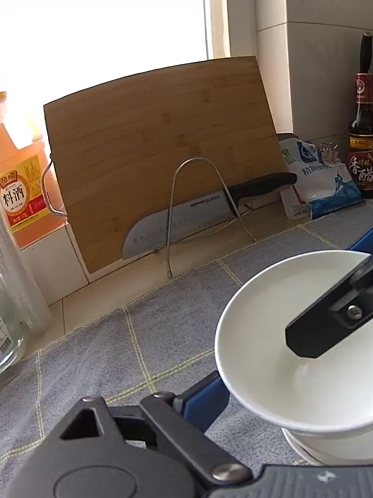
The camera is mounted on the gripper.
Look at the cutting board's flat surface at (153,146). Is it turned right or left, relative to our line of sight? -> Right
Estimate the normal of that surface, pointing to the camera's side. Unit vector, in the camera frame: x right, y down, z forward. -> x=0.29, y=0.04, z=-0.96
